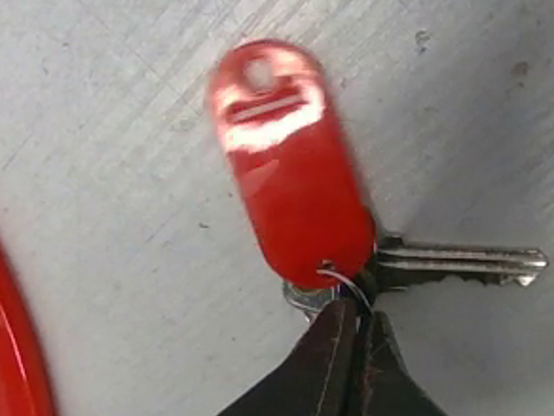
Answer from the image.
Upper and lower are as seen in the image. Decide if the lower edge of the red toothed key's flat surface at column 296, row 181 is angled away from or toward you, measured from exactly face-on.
Away from me.

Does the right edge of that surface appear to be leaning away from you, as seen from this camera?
Nope.

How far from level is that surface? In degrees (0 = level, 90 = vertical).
4°.

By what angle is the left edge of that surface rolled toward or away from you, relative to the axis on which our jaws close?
6° away from me.

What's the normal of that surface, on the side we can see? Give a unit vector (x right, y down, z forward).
x=-0.26, y=0.28, z=-0.93

